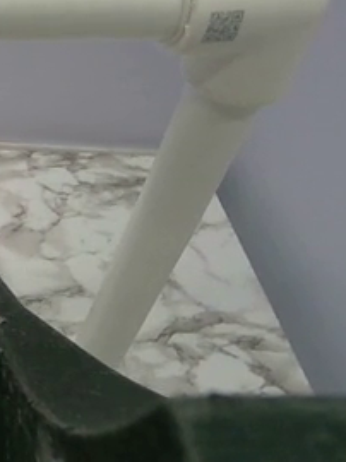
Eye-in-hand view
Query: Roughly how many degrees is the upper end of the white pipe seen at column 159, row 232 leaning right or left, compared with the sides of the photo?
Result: Right by 27°
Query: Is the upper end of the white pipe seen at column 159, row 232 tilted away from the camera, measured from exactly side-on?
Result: No
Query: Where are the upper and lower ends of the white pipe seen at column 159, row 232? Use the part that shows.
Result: column 225, row 101 and column 95, row 357
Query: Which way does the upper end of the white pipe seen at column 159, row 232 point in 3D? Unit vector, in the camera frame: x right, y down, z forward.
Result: [0.33, -0.66, -0.68]
